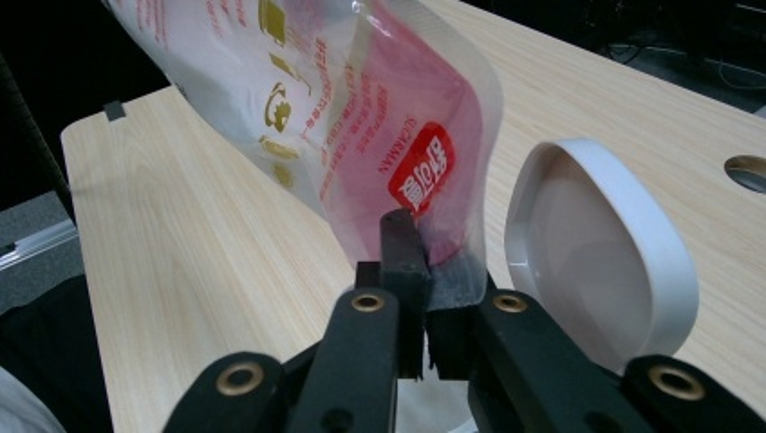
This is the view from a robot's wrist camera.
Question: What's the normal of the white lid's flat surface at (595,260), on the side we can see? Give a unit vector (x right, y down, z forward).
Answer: (-0.99, 0.14, -0.07)

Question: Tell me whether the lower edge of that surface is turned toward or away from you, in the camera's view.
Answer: Away.

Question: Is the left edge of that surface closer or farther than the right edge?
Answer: Farther.

